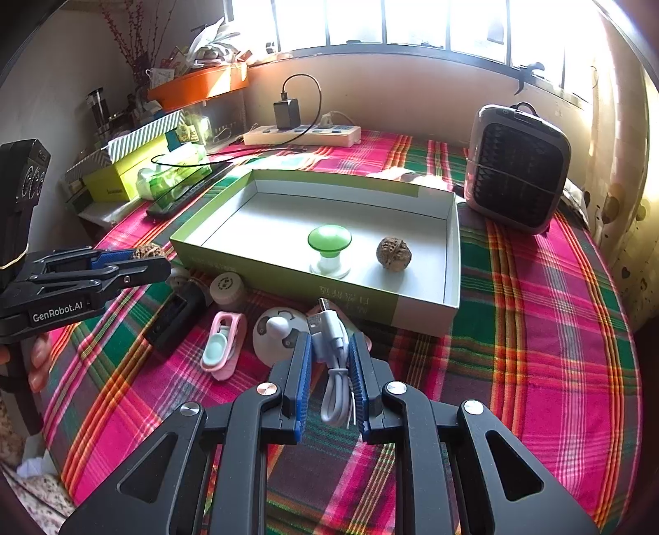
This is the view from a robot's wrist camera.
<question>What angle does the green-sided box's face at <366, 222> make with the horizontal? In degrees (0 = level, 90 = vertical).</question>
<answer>1 deg</answer>
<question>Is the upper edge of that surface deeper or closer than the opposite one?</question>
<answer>deeper</answer>
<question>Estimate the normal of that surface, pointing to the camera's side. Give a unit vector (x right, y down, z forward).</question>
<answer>x=-0.07, y=-0.69, z=-0.72</answer>
